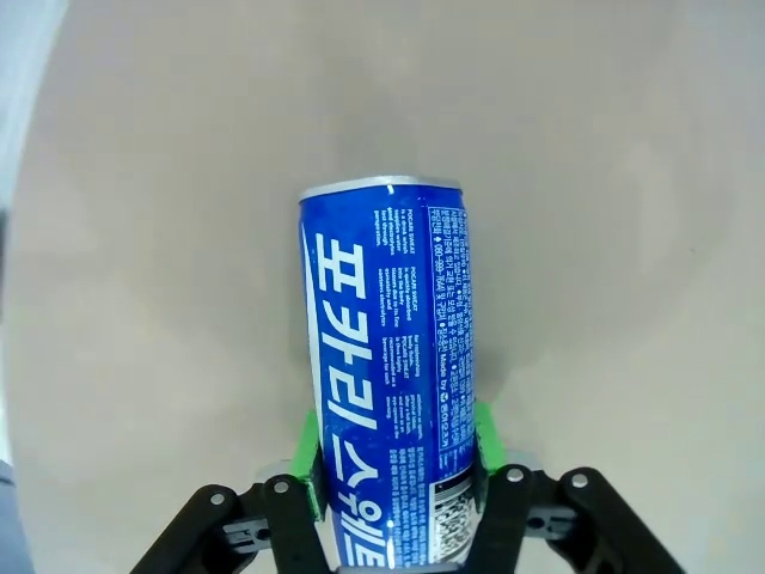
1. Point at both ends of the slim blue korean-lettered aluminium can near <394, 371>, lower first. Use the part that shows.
<399, 567> and <389, 176>
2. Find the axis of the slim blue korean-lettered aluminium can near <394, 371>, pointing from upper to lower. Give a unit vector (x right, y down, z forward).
(0.03, 1.00, 0.09)
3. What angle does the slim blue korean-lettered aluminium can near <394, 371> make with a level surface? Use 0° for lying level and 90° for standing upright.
1 degree
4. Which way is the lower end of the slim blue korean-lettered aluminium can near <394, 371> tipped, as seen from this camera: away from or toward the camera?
away
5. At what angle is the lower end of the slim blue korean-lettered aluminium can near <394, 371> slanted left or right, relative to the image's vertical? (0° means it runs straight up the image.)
right by 1 degree
